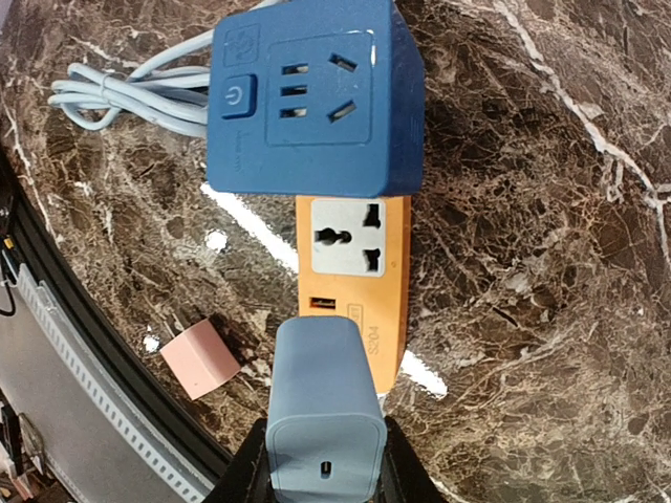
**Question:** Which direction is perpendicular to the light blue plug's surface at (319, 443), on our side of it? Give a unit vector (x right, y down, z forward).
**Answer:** x=0.10, y=0.29, z=-0.95

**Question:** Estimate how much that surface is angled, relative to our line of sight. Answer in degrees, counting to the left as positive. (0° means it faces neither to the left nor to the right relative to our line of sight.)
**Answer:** -5

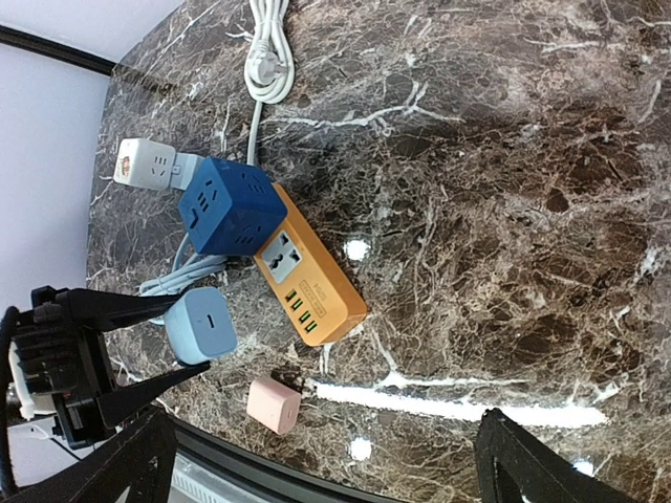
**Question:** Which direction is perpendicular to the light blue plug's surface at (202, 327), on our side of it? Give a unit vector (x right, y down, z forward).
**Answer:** x=0.67, y=-0.40, z=-0.63

